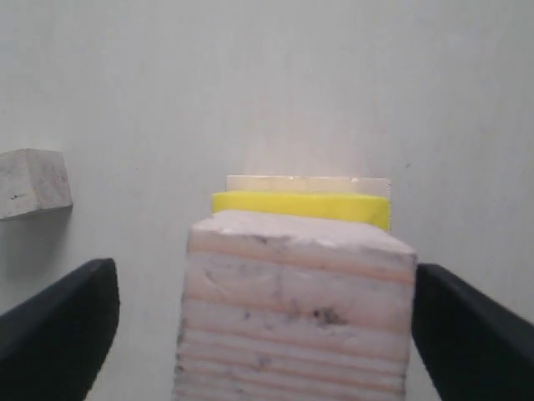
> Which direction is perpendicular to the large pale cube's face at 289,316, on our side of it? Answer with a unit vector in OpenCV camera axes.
[-0.06, 0.02, -1.00]
